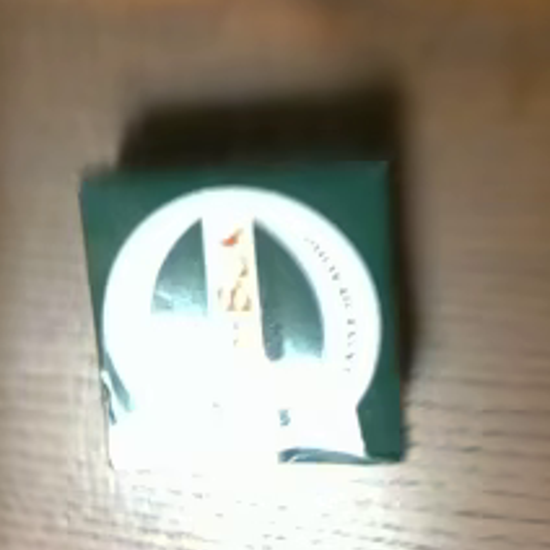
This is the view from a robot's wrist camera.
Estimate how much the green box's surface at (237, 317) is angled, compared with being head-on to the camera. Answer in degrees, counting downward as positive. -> 20
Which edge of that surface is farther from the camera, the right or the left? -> left
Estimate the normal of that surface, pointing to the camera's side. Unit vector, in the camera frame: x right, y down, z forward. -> (-0.14, 0.29, -0.94)
